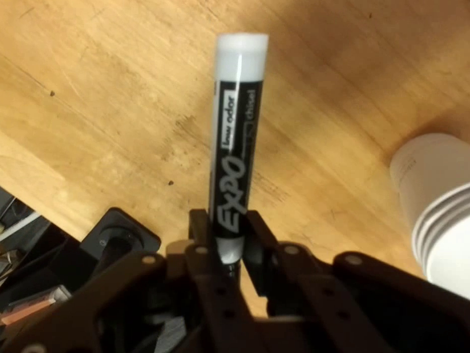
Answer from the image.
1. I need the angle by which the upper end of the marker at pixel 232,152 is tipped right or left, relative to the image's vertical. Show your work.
Ends: upper 242,33; lower 224,264
Result: Right by 4 degrees
